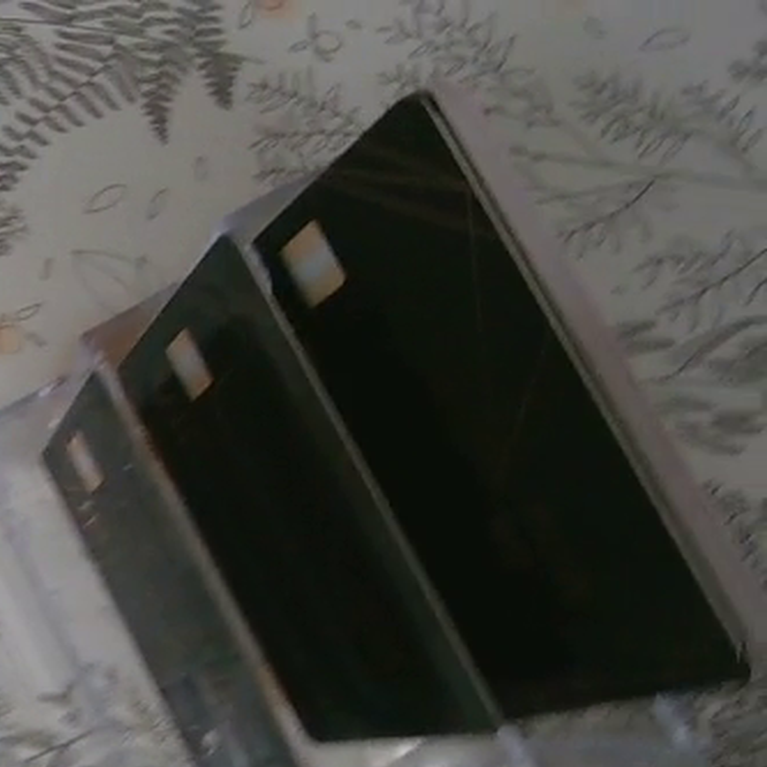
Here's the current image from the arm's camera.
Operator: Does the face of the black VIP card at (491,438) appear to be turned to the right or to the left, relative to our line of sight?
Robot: Left
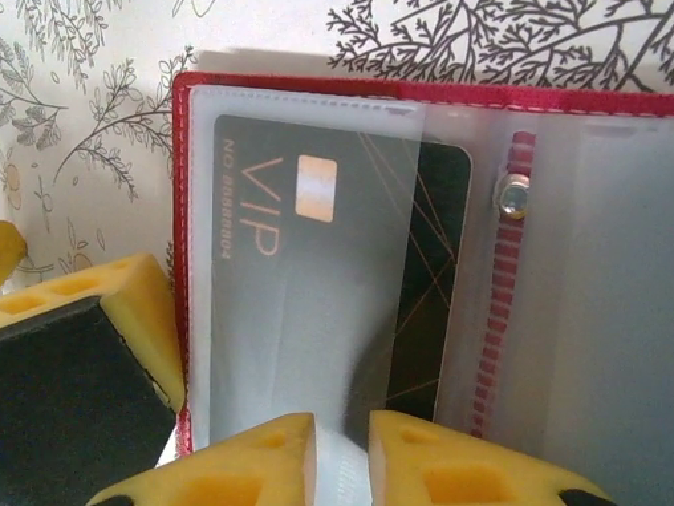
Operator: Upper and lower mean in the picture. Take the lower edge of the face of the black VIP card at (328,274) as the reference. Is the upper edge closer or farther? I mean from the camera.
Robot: Closer
